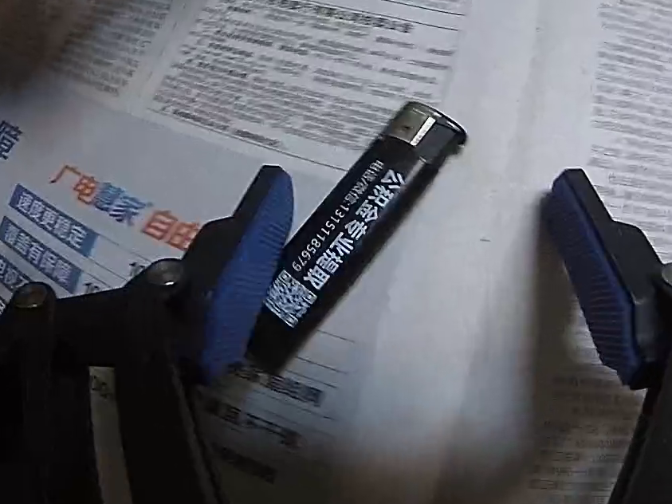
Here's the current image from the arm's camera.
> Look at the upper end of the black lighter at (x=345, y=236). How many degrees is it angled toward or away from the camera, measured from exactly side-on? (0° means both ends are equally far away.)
away from the camera by 2 deg
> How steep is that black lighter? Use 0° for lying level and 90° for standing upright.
3 deg
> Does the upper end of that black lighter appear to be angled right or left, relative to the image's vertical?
right
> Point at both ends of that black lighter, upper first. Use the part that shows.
(x=435, y=108) and (x=253, y=360)
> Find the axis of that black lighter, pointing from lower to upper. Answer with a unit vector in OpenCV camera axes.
x=0.58, y=-0.82, z=0.00
